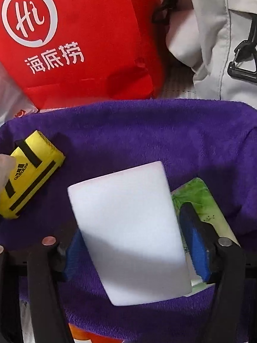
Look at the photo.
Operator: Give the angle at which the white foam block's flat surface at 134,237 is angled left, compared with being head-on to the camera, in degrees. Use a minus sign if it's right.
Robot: 6
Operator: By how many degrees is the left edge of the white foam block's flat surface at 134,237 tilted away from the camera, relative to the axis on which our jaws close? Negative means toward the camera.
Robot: 5
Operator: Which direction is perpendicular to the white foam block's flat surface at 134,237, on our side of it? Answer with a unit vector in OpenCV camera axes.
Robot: x=-0.12, y=-0.01, z=-0.99
